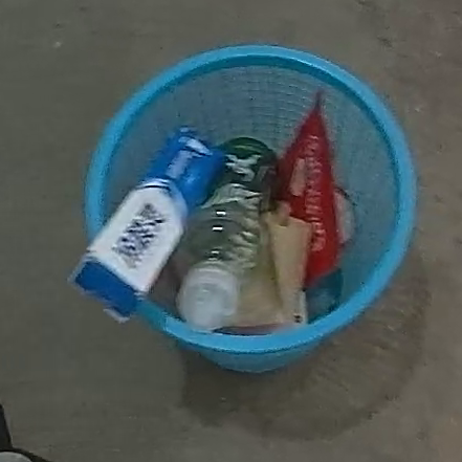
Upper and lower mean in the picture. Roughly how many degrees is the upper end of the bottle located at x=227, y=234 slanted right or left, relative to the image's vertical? 19° right
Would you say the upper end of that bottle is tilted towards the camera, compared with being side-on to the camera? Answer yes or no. no
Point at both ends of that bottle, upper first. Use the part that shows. x=257, y=140 and x=192, y=327
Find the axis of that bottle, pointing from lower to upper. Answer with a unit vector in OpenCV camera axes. (0.21, -0.59, 0.78)
